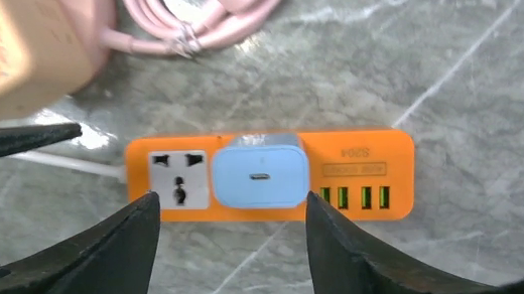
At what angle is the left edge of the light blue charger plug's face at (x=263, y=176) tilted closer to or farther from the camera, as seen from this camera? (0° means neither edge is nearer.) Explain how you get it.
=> Normal (right, down, forward): [-0.08, 0.12, -0.99]
Result: 5° farther from the camera
